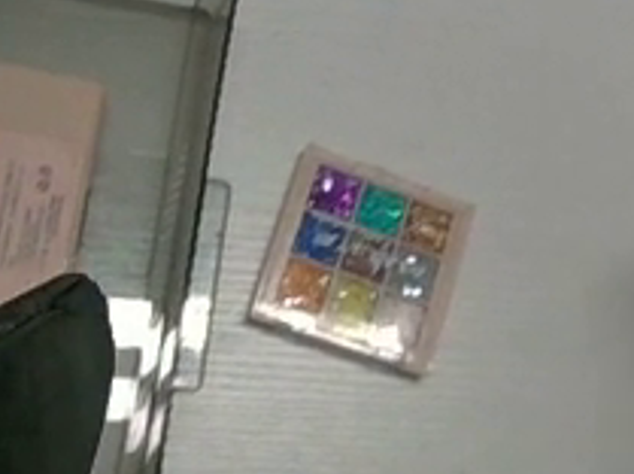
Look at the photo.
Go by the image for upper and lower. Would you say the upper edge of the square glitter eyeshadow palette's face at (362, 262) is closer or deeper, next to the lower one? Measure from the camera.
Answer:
deeper
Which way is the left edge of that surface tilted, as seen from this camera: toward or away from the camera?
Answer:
toward the camera
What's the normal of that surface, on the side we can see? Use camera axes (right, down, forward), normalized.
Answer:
(0.23, -0.24, -0.94)
